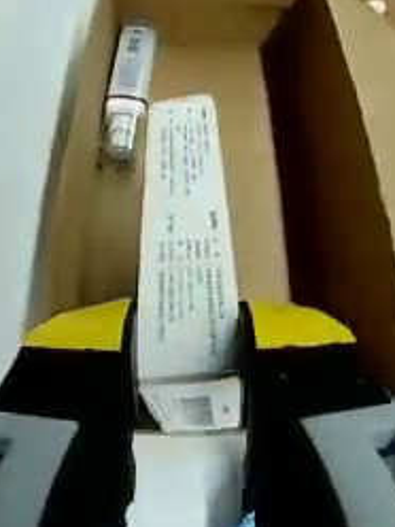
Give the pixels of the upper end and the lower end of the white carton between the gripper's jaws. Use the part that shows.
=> column 188, row 96 and column 184, row 430
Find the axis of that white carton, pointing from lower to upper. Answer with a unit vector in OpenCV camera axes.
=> (-0.01, -0.87, 0.49)
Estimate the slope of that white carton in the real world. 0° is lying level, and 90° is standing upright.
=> 12 degrees
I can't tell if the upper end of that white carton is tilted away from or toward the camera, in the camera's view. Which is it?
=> away from the camera
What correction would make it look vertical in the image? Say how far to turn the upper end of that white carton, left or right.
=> turn it left by 1 degree
